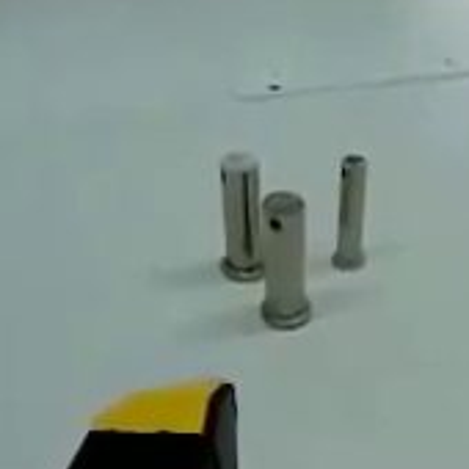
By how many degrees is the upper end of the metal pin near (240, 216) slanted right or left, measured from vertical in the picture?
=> left by 1 degree
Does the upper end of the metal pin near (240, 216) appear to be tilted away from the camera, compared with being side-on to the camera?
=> no
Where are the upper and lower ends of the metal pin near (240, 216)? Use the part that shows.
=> (240, 153) and (243, 280)
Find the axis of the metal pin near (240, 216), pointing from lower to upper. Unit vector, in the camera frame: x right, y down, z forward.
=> x=-0.02, y=-0.82, z=-0.57
